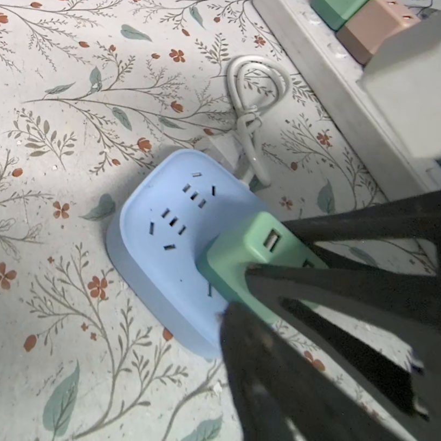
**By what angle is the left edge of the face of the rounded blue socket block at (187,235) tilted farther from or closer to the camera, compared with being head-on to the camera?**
31 degrees closer to the camera

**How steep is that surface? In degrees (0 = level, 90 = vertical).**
0 degrees

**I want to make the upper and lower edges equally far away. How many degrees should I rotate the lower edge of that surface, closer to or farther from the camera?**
turn it 22 degrees farther from the camera

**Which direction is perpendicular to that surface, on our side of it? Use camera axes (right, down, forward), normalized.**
x=0.54, y=-0.36, z=-0.76

